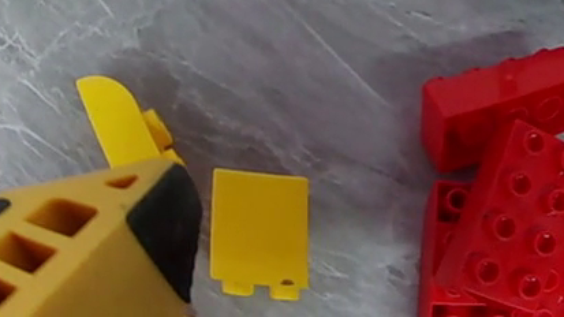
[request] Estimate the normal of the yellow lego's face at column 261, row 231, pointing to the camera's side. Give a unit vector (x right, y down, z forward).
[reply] x=-0.02, y=-0.19, z=-0.98
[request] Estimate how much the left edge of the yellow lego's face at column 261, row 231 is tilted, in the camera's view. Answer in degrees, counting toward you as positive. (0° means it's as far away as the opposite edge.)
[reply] -3
